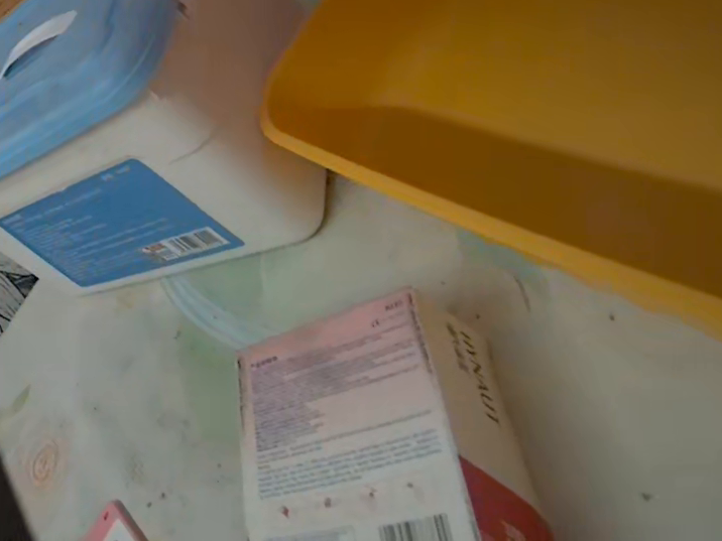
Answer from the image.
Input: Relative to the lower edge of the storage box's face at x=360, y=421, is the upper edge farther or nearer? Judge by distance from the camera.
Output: farther
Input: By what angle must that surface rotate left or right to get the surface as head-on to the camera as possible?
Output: turn it right by 40°
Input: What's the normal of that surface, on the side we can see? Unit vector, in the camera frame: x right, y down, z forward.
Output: x=-0.60, y=-0.47, z=-0.65
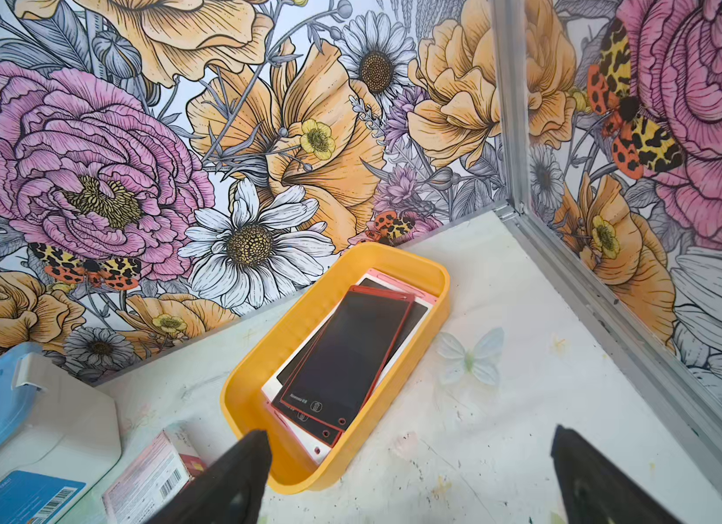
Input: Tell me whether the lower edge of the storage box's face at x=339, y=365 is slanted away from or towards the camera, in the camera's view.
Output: towards the camera
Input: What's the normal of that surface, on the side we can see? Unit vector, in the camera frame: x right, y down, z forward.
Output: x=-0.44, y=-0.68, z=-0.58
